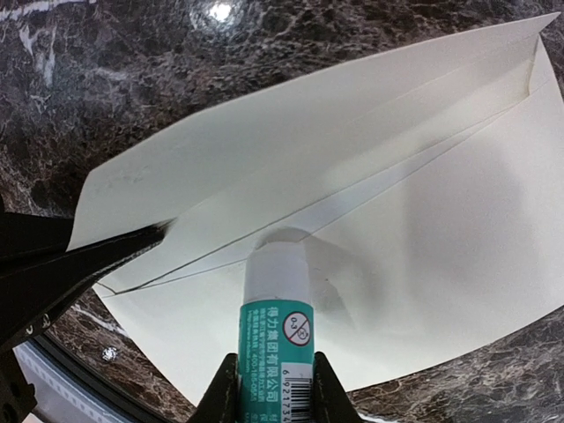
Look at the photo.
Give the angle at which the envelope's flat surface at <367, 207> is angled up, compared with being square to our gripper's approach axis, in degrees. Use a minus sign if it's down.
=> 4
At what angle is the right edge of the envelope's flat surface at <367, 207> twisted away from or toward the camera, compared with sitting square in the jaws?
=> Toward by 11°.
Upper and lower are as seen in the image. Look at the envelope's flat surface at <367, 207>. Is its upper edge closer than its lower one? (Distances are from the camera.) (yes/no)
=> Yes.
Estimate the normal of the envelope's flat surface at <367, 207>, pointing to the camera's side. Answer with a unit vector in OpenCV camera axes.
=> x=-0.17, y=0.36, z=-0.91
